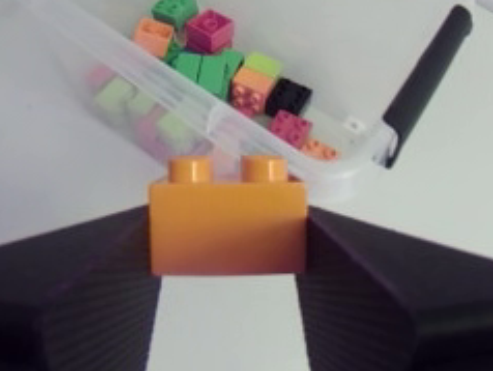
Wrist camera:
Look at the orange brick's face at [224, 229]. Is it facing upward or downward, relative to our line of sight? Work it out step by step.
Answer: Normal (right, down, forward): x=0.02, y=0.13, z=-0.99
Result: Downward.
